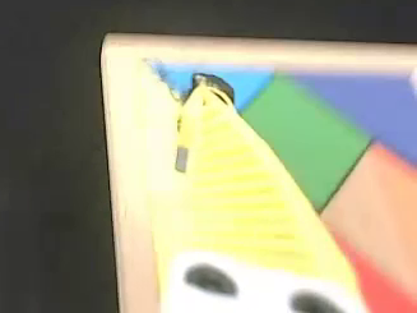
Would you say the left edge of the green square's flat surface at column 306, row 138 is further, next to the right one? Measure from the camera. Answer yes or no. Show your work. Normal (right, down, forward): x=0.29, y=-0.35, z=-0.89
Result: No
